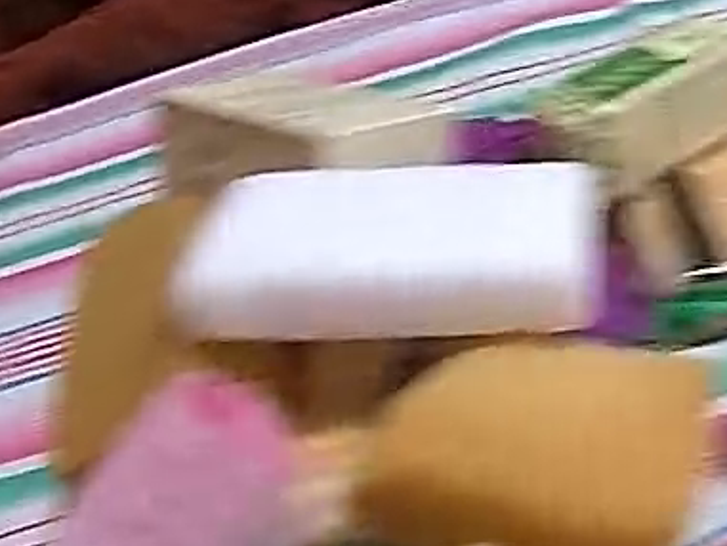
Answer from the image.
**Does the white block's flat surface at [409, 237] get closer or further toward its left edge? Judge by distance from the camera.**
further

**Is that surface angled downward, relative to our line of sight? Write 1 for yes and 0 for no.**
0

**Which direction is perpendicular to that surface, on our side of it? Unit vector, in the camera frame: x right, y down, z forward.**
(-0.14, -0.81, -0.57)

